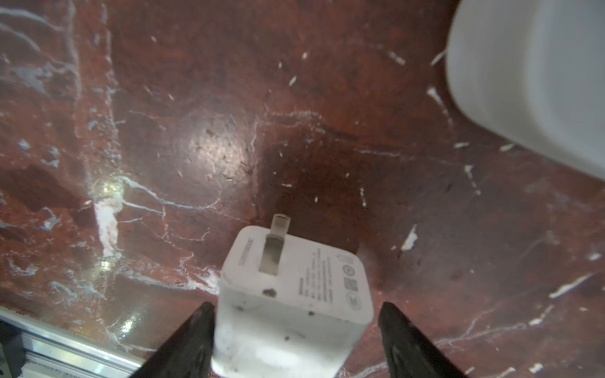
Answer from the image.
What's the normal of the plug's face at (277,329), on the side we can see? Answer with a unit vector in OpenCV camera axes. x=-0.02, y=0.36, z=-0.93
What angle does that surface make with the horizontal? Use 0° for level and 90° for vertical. 6 deg
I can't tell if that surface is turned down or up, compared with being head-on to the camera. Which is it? down
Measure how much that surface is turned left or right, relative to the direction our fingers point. 4 deg left
